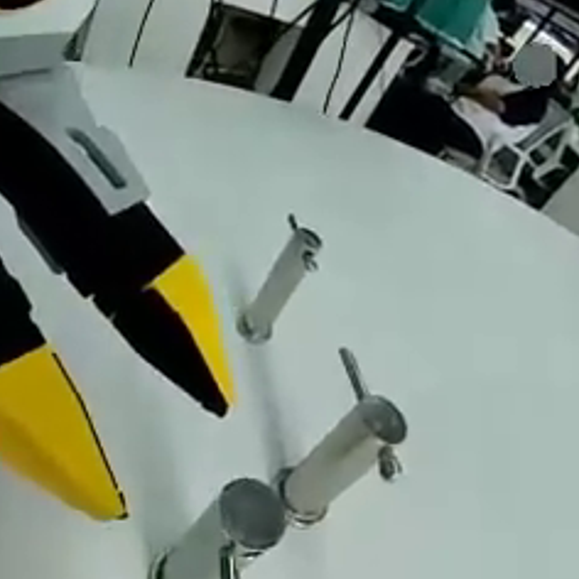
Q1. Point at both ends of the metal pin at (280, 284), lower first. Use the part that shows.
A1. (246, 339) and (315, 230)

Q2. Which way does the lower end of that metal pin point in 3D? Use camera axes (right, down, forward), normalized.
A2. x=-0.44, y=0.68, z=0.58

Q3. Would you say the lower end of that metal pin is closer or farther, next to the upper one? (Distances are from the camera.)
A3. Farther.

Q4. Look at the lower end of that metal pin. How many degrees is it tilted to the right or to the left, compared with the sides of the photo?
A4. Left by 32 deg.

